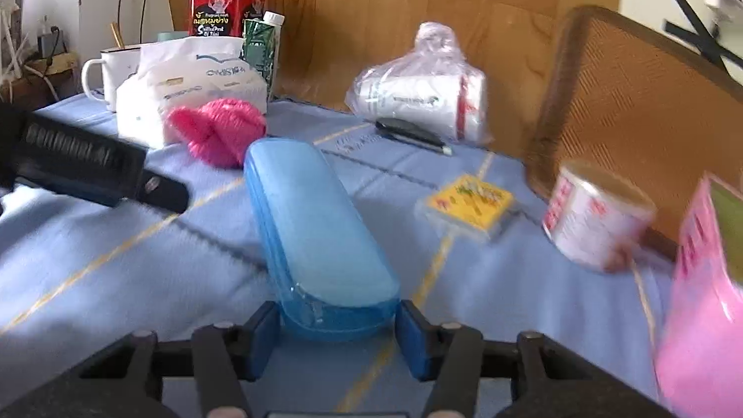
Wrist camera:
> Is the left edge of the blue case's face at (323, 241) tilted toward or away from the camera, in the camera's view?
Toward the camera
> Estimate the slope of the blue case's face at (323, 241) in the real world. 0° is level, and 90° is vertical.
7°
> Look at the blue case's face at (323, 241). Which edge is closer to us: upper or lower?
The lower edge
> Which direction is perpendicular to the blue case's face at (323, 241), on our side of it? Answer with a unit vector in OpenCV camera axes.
(0.23, -0.80, -0.55)
